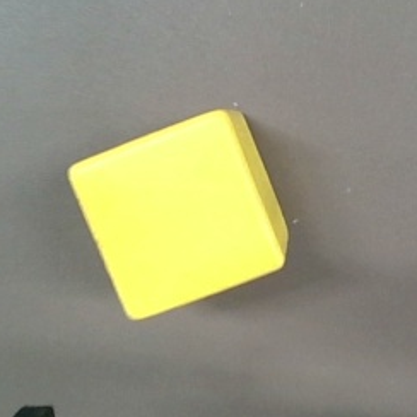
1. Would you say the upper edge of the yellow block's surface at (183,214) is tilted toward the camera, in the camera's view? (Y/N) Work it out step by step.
Normal (right, down, forward): [-0.11, 0.17, -0.98]
Result: Y
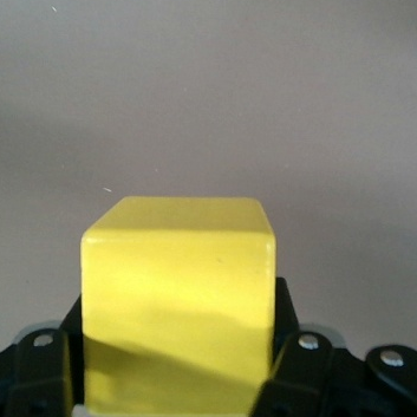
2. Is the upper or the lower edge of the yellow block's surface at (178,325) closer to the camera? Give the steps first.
Normal (right, down, forward): [-0.03, 0.15, -0.99]
Result: upper
